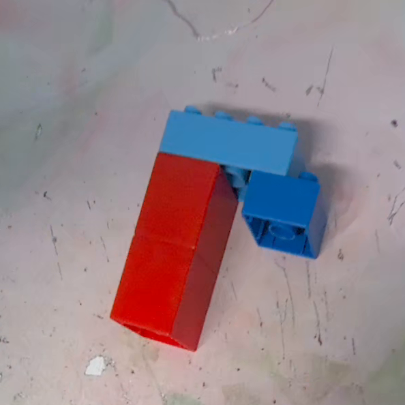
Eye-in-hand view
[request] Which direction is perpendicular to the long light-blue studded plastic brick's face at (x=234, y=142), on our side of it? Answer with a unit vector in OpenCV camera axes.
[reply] x=-0.34, y=-0.49, z=-0.81
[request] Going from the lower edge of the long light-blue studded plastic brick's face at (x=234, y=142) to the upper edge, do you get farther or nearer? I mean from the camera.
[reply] farther
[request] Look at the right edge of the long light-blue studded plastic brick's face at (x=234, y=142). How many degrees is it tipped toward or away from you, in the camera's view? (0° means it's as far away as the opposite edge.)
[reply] toward by 20 degrees
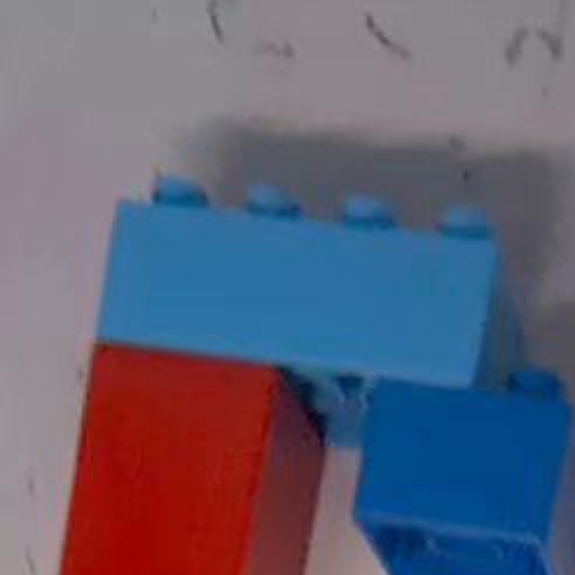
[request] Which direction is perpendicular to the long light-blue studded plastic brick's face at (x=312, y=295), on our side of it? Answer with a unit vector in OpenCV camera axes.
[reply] x=-0.26, y=-0.43, z=-0.86
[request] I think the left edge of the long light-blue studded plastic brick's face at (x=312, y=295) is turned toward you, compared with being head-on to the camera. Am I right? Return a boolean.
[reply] false
